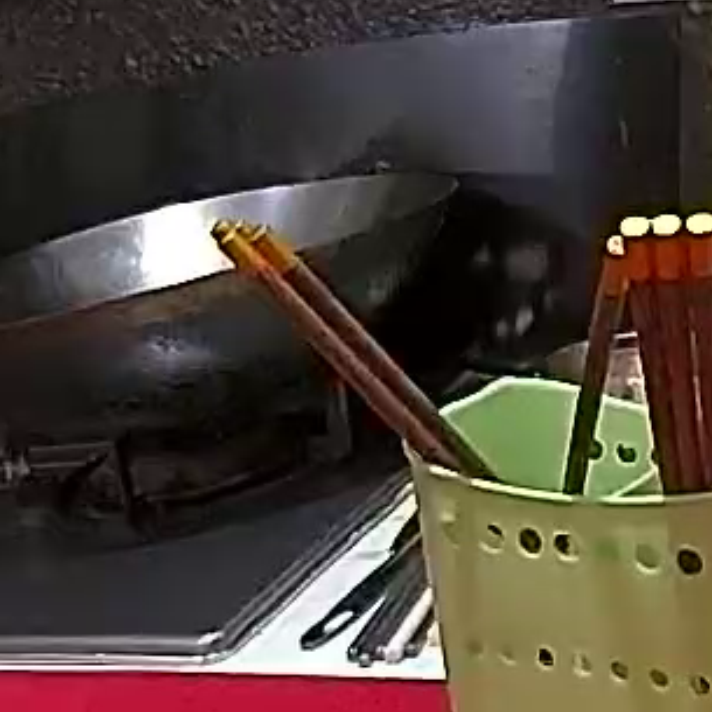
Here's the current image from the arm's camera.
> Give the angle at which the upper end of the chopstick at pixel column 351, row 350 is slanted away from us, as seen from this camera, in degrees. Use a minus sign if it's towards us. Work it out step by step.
Ends: upper column 227, row 213; lower column 478, row 487
Axis, lower to upper (right, down, forward): [-0.64, -0.68, -0.36]
Result: -21
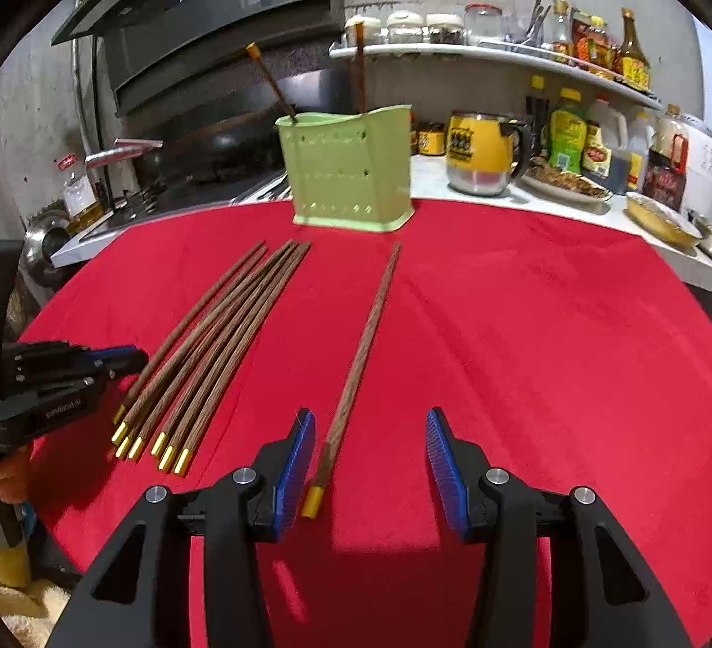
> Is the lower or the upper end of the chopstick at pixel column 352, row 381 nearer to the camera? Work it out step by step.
Ends: lower column 308, row 518; upper column 398, row 243
Axis, upper to lower (right, down, forward): [-0.25, 0.67, -0.70]
Result: the lower end
